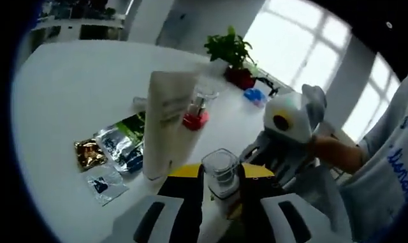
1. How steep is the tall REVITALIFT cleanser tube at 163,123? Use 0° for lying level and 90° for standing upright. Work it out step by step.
Ends: upper 176,67; lower 156,180
Axis, lower to upper (right, down, forward): [0.31, -0.79, -0.53]
Up: [0.38, -0.75, -0.54]
Result: 86 degrees
